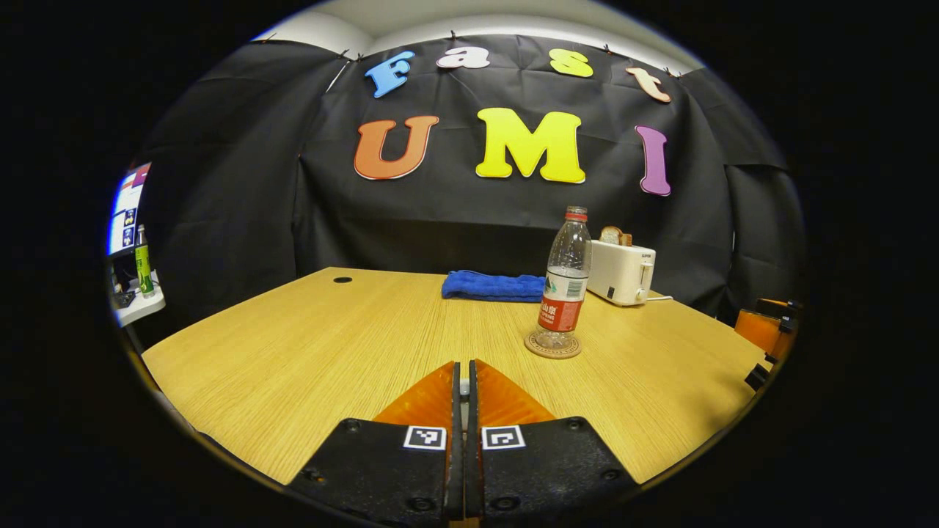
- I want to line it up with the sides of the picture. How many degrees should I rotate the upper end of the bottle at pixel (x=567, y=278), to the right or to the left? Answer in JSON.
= {"turn": "left", "degrees": 10}
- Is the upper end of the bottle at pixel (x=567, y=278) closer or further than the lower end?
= closer
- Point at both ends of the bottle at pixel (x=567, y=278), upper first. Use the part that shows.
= (x=575, y=206) and (x=550, y=349)
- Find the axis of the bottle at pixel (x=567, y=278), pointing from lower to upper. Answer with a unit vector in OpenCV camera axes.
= (0.08, -0.98, -0.16)
